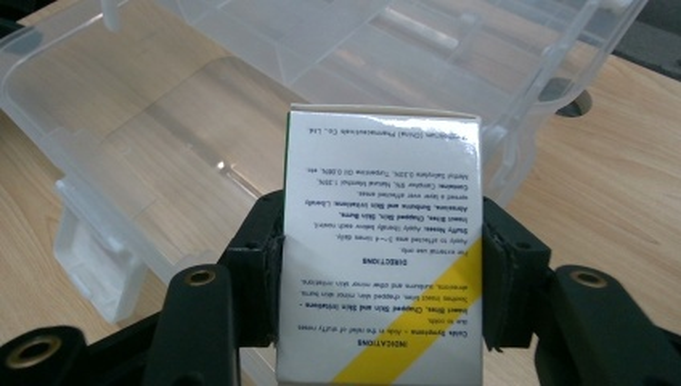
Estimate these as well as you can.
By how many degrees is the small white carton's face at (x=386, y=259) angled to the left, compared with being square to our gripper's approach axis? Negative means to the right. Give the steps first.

Normal (right, down, forward): [-0.03, -0.18, -0.98]
Fingers: [-0.01, -0.31, 0.95]
Result: 2

